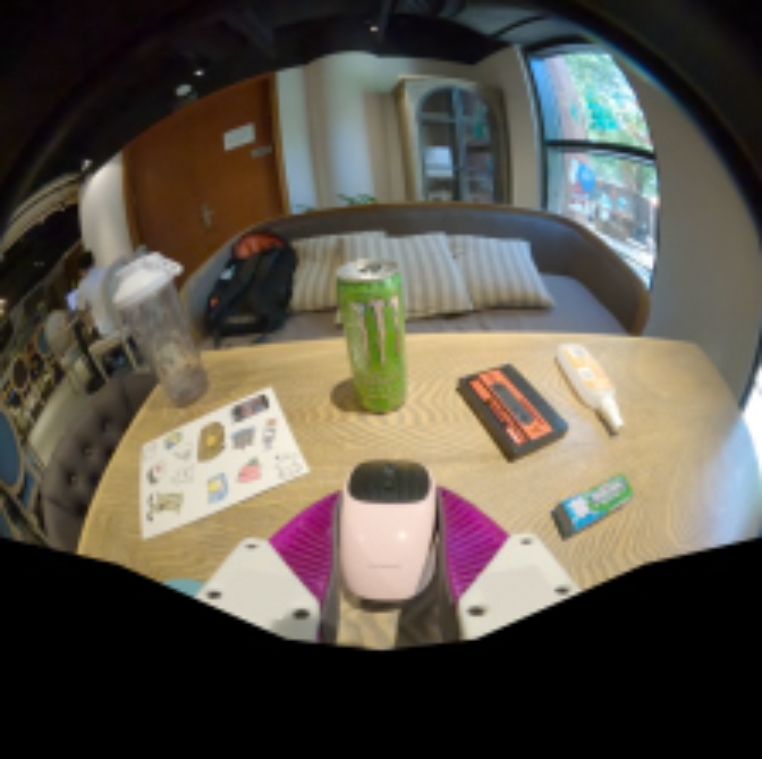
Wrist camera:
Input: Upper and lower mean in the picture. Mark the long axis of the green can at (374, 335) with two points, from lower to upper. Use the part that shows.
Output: (383, 411) and (365, 259)
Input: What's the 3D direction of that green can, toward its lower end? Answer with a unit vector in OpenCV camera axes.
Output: [0.09, 0.79, 0.60]
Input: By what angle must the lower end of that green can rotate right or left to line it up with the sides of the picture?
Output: turn it 7 deg left
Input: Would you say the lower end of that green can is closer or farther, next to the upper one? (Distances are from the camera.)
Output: farther
